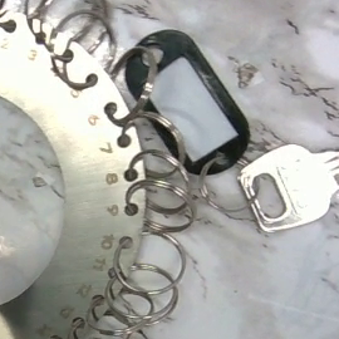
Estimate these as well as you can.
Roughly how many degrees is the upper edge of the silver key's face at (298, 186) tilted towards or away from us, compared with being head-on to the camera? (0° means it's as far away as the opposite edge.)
Towards by 5°

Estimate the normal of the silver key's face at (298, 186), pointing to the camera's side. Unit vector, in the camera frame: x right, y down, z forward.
(-0.02, 0.04, -1.00)

